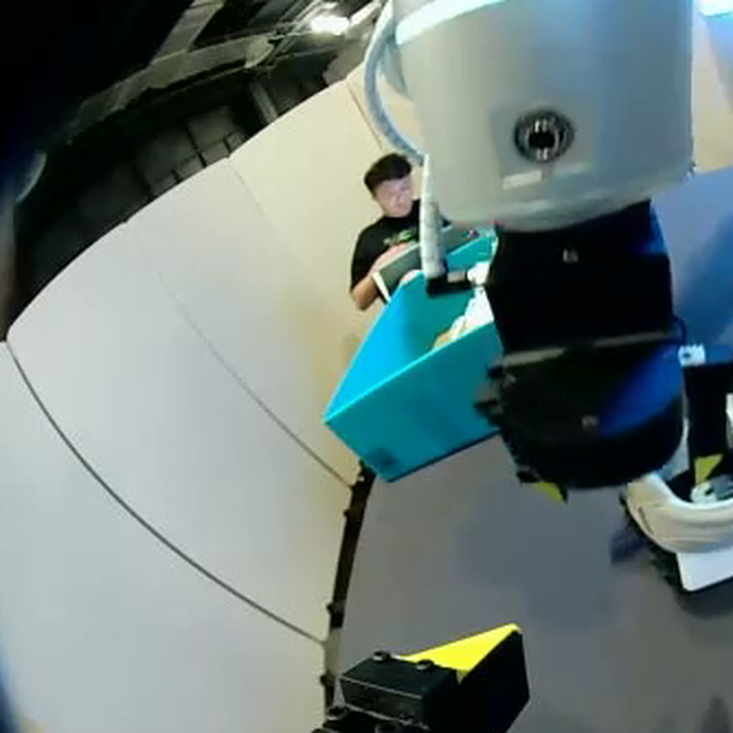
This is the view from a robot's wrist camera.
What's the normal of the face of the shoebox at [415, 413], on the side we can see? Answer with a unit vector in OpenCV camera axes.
(-0.30, 0.61, -0.73)

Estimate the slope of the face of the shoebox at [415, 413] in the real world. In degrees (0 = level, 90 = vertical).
88°.

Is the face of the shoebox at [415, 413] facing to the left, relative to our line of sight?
Yes.

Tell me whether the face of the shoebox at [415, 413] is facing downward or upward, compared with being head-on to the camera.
Down.

